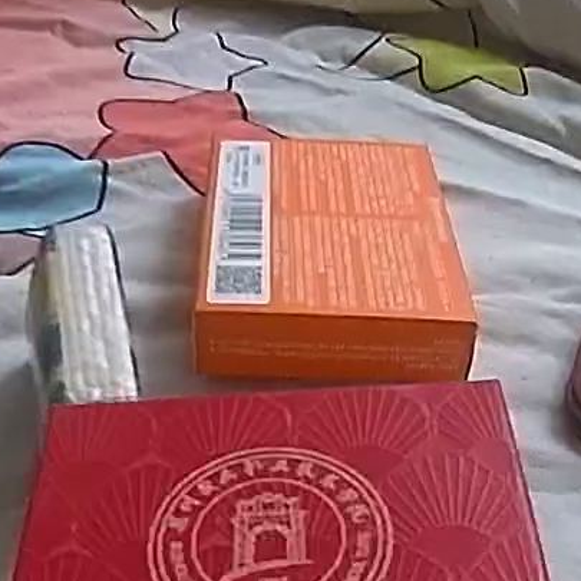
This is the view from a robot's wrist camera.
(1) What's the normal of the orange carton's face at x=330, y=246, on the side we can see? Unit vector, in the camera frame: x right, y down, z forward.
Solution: [0.06, -0.78, -0.62]
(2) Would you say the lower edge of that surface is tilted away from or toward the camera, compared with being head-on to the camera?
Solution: toward
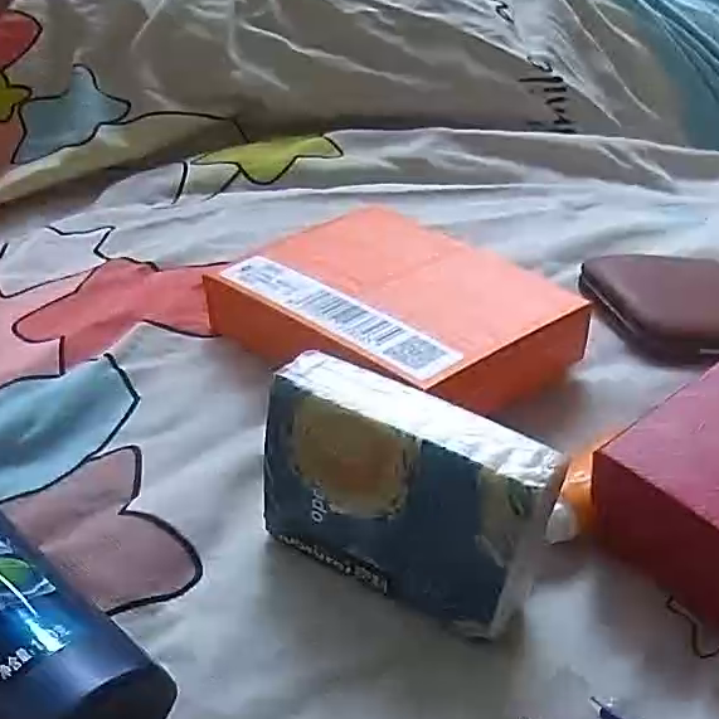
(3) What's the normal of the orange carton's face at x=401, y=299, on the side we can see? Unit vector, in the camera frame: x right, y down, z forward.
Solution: [-0.01, -0.82, -0.57]
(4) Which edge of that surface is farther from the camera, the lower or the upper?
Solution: the upper edge
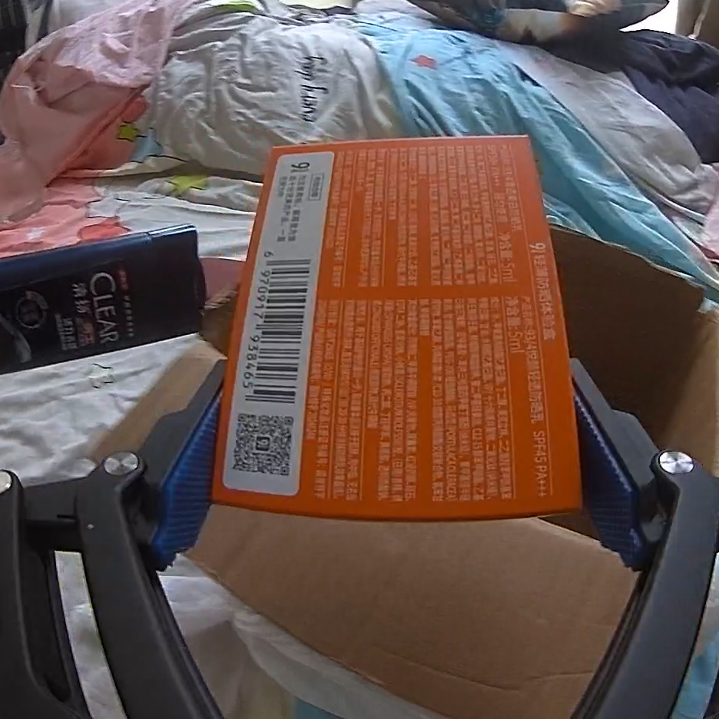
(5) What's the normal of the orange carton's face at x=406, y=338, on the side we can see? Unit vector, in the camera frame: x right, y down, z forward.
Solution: [-0.16, -0.30, -0.94]
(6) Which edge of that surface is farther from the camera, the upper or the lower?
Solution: the upper edge
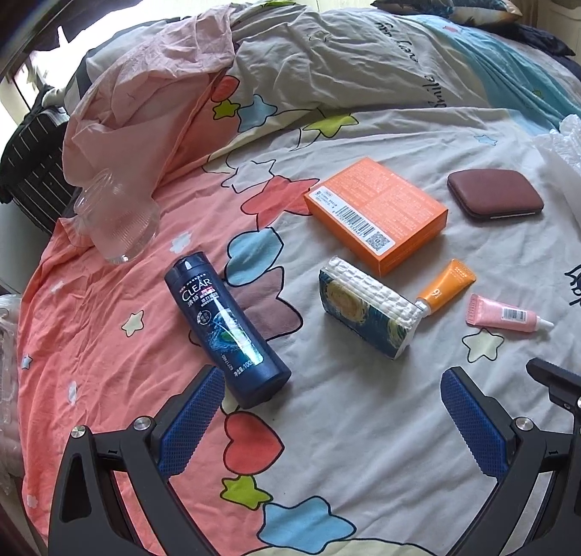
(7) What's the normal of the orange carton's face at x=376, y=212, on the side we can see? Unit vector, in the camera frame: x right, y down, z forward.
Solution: [-0.33, -0.48, -0.82]
